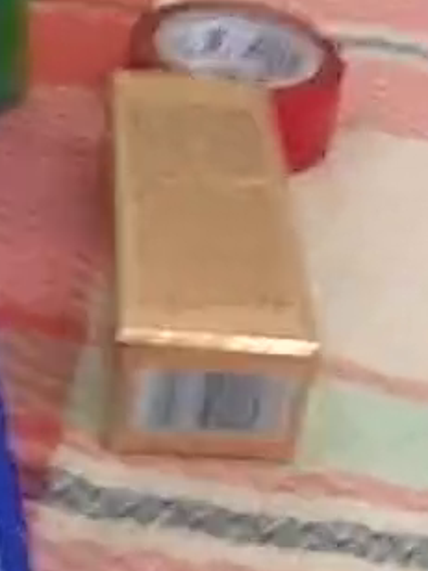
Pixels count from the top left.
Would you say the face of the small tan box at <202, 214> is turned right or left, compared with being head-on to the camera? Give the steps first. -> Normal (right, down, forward): x=0.11, y=-0.79, z=-0.61
Result: Right
